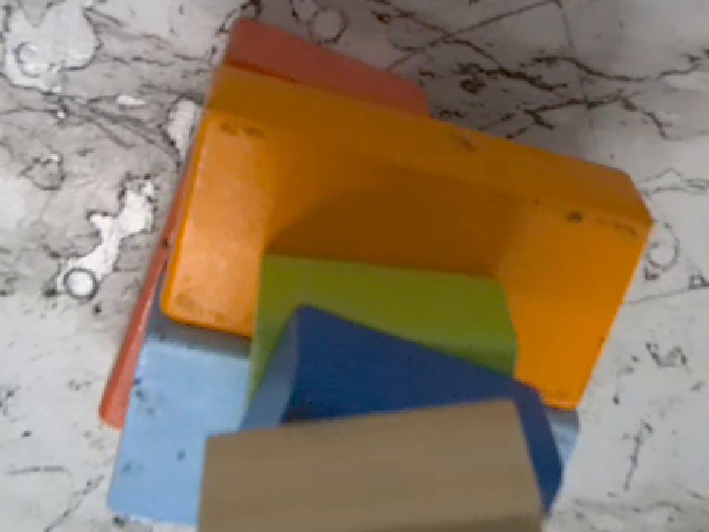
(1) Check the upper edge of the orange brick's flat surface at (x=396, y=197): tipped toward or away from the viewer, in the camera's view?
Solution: toward the viewer
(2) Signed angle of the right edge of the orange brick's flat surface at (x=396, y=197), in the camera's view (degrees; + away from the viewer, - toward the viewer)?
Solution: 4
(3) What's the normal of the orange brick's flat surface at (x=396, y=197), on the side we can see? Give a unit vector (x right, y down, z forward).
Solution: [0.02, 0.52, -0.86]
